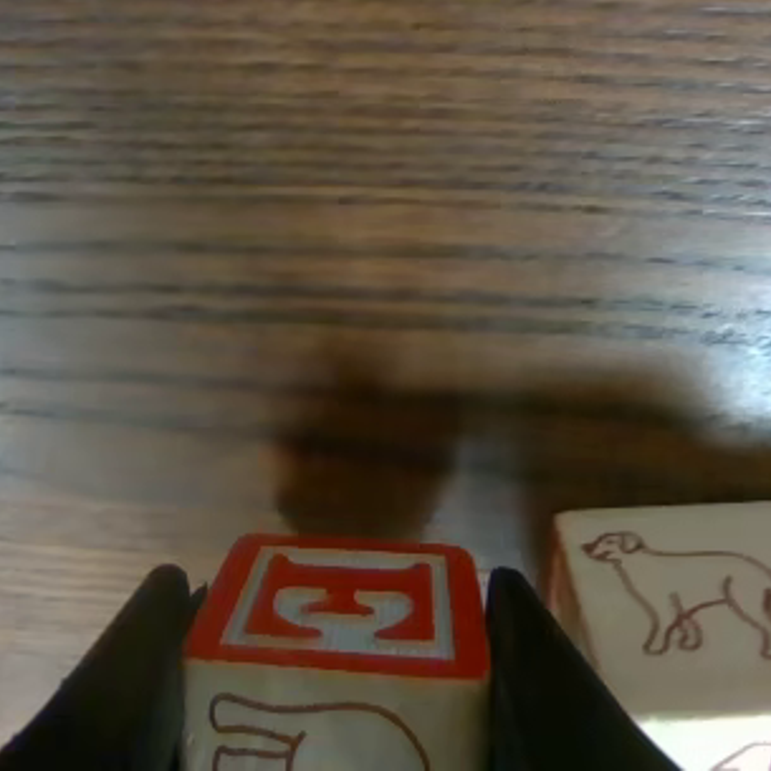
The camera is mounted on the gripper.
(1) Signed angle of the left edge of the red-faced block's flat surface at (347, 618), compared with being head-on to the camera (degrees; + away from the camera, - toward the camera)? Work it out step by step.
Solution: Normal (right, down, forward): [0.06, -0.92, -0.39]
Result: -4
